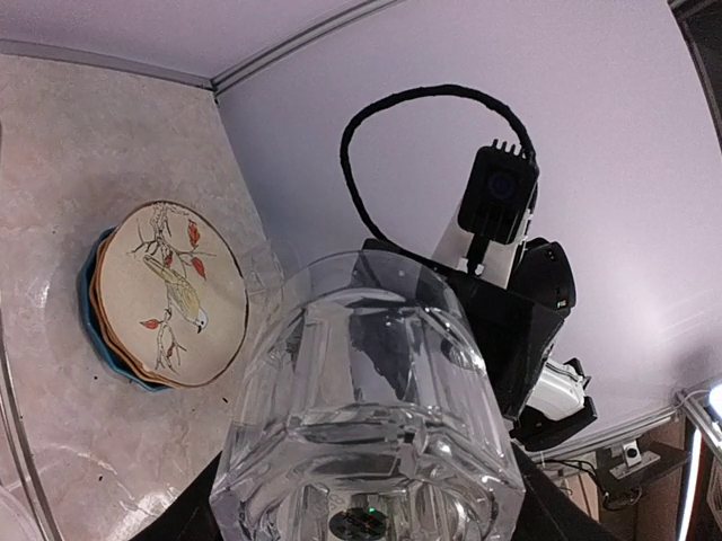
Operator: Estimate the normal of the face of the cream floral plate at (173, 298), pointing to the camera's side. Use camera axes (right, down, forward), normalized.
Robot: x=0.87, y=-0.26, z=-0.42
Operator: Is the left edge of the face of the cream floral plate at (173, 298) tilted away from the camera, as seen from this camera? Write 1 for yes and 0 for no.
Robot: 0
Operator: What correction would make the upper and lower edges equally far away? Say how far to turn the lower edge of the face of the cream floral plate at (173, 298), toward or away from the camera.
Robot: Turn it 16 deg away from the camera
